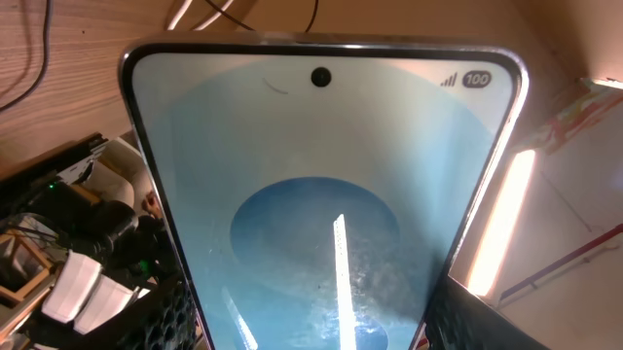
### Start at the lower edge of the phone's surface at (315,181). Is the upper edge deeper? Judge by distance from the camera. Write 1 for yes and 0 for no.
0

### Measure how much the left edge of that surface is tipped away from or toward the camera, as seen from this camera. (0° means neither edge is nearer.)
away from the camera by 1°

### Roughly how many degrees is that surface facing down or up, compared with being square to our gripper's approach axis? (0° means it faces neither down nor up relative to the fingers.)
down by 5°

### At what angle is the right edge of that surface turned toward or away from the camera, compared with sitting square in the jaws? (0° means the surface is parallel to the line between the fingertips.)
toward the camera by 1°

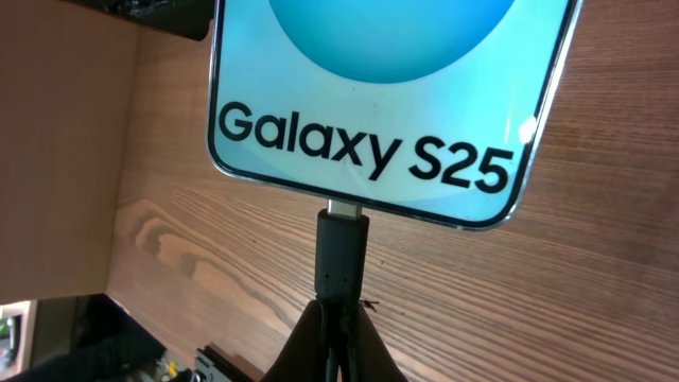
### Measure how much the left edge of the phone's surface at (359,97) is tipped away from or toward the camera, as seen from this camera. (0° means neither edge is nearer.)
away from the camera by 13°

